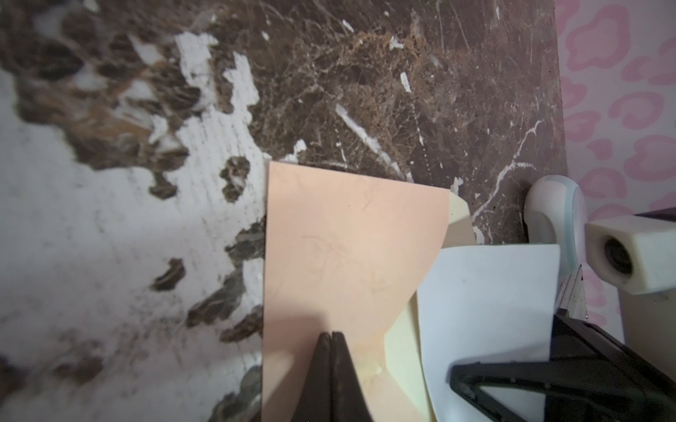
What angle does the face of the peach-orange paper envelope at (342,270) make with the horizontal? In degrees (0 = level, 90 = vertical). 2 degrees
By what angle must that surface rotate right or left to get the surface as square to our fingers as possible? turn it left by 38 degrees
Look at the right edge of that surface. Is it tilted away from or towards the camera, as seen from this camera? away from the camera
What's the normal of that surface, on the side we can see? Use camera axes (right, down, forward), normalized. x=0.60, y=-0.03, z=-0.80
